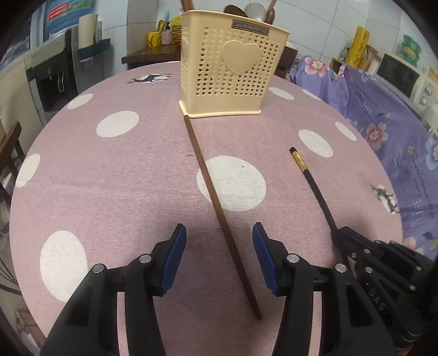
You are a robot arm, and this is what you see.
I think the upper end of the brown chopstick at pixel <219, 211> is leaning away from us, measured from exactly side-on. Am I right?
yes
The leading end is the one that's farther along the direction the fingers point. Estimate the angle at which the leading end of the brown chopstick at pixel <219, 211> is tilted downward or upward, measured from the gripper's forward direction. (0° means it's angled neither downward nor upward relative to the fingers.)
up by 42°
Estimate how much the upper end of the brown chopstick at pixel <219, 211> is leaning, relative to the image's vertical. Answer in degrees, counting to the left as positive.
20
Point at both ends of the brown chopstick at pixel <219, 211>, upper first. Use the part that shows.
<180, 100> and <260, 319>
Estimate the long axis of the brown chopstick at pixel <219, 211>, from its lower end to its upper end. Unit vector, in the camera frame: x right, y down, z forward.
(-0.31, -0.78, 0.54)
